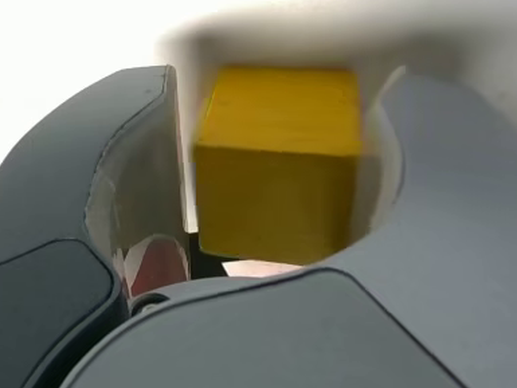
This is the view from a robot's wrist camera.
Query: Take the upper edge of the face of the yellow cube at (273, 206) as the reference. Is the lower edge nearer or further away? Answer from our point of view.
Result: further away
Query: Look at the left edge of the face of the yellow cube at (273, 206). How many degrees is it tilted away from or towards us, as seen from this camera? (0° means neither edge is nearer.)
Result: away from us by 7°
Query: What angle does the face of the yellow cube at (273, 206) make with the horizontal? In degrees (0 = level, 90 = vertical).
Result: 8°
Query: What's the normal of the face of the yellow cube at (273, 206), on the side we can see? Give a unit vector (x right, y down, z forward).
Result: [-0.12, 0.56, -0.82]
